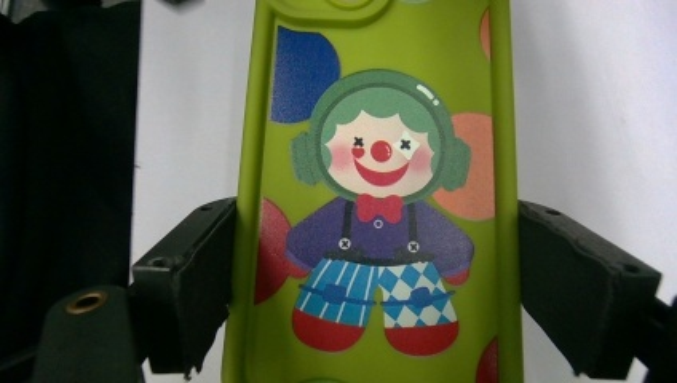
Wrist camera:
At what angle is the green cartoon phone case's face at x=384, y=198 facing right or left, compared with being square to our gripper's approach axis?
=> left by 1 degree
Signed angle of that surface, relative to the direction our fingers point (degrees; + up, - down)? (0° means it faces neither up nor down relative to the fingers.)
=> 28
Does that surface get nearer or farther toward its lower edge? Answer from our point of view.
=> nearer
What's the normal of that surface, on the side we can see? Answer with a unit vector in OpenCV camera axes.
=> [-0.02, -0.17, -0.99]
